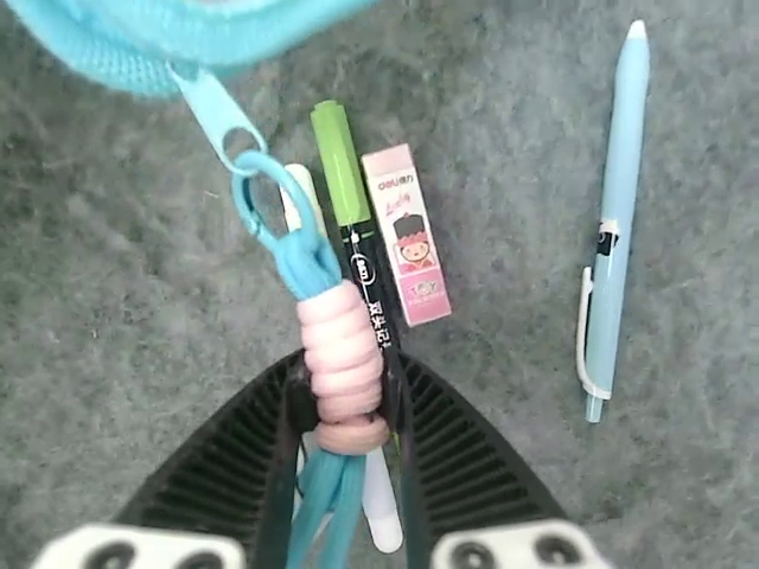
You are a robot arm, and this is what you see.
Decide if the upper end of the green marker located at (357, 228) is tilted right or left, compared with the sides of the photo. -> Left
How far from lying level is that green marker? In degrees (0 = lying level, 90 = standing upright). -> 1°
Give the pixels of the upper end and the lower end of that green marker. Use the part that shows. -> (324, 101) and (388, 348)
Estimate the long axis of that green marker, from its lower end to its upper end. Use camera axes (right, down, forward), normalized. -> [-0.25, -0.96, -0.15]
